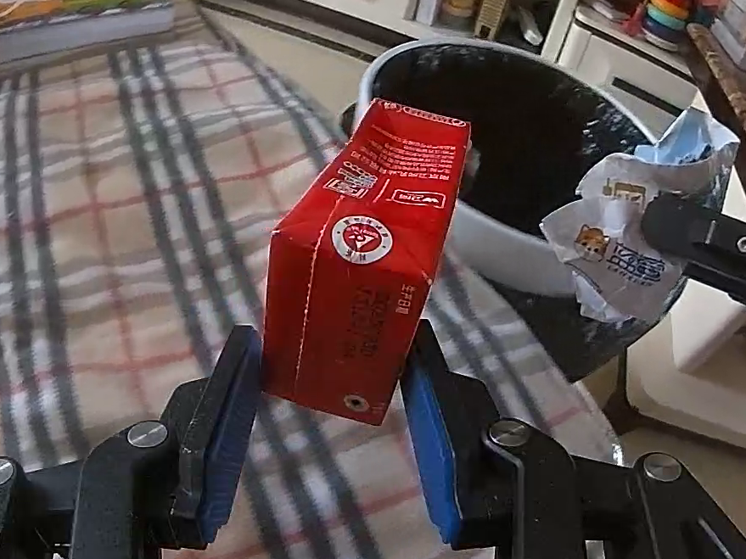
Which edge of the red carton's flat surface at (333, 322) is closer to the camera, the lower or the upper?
the upper edge
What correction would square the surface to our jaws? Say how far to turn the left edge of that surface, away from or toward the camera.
turn it toward the camera by 14°
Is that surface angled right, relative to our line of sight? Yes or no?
no
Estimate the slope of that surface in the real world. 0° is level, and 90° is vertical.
76°
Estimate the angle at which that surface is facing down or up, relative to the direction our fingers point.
down by 14°
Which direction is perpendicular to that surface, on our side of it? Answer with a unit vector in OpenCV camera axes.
(-0.17, 0.59, -0.79)
